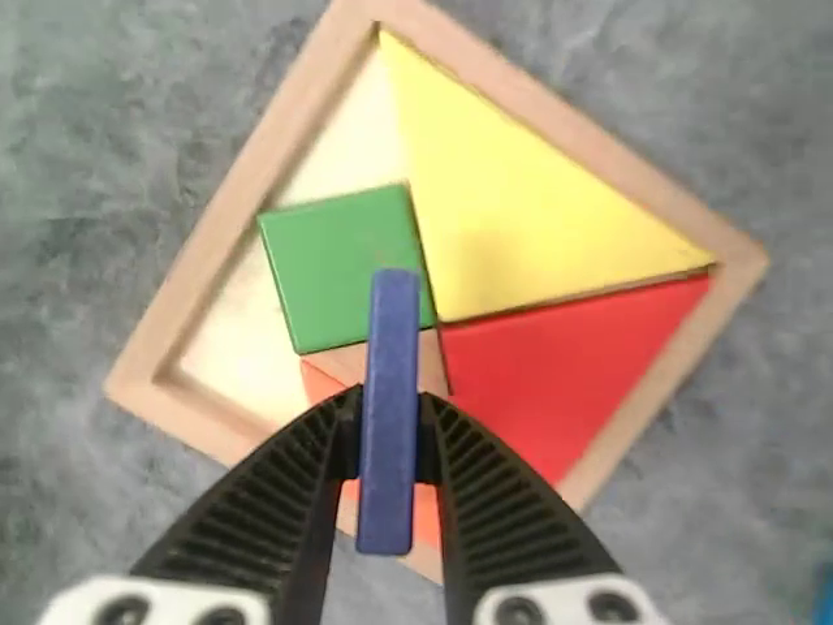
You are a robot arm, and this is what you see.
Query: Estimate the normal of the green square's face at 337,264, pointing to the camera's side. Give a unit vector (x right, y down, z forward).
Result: x=0.03, y=0.17, z=-0.99
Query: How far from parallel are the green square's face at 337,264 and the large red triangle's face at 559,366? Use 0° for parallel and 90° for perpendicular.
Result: 2°
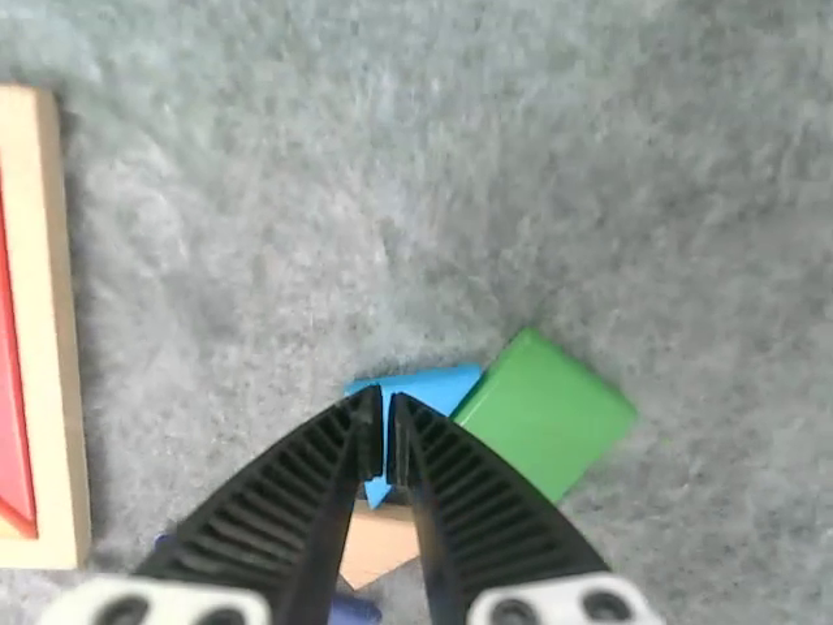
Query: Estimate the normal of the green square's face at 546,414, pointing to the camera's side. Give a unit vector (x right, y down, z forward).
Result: x=-0.05, y=0.30, z=-0.95
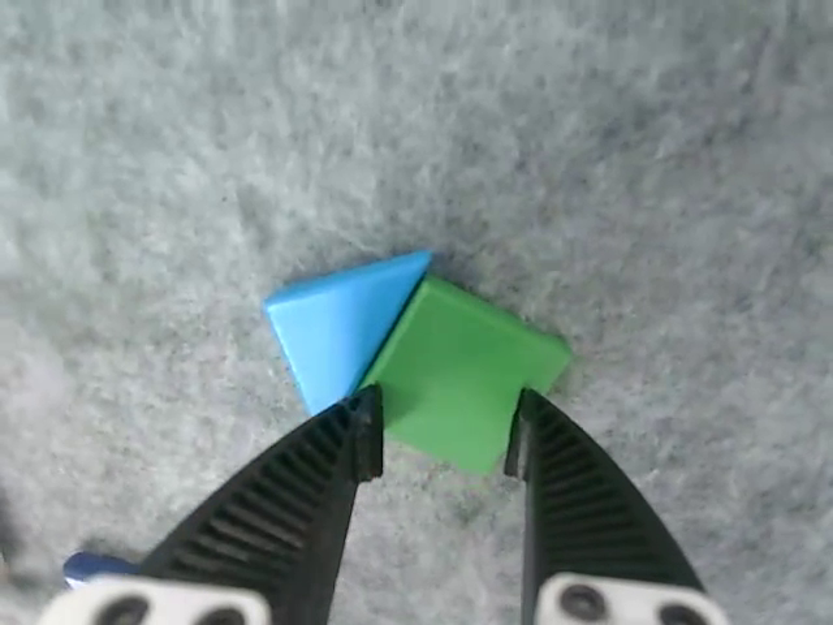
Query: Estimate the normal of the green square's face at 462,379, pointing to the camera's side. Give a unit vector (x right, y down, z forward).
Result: x=-0.01, y=0.42, z=-0.91
